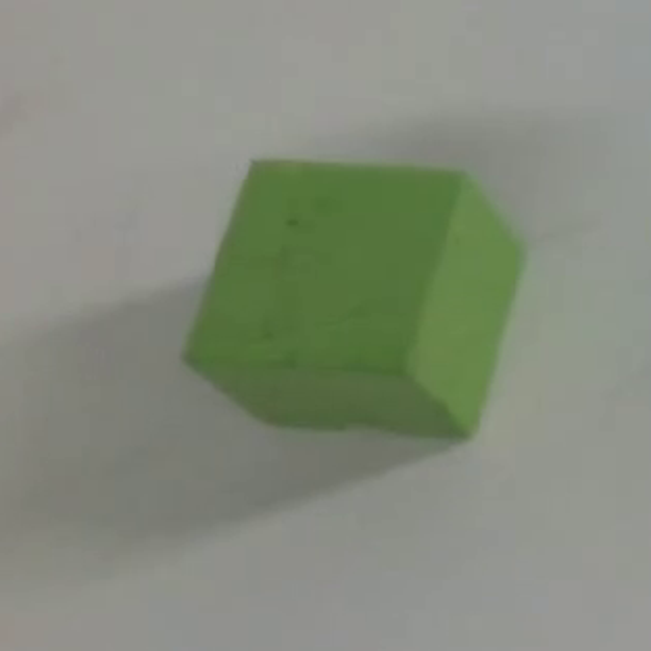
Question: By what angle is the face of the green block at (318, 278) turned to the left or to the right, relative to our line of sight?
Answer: 21° left.

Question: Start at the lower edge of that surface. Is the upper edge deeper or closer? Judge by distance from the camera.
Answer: Deeper.

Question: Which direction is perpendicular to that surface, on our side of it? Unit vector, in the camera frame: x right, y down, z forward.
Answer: (-0.33, -0.38, -0.86)

